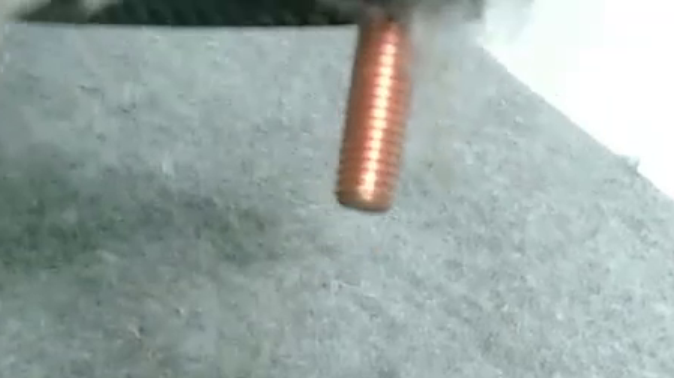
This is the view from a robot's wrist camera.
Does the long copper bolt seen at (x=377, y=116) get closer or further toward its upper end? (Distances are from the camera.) Further
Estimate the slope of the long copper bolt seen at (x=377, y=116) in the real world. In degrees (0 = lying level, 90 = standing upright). 44 deg
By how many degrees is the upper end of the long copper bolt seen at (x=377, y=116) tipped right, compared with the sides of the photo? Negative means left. 6
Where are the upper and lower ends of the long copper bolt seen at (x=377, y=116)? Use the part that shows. (x=388, y=11) and (x=367, y=210)
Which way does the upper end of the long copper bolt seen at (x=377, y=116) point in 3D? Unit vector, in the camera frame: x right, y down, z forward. x=0.11, y=-0.97, z=0.21
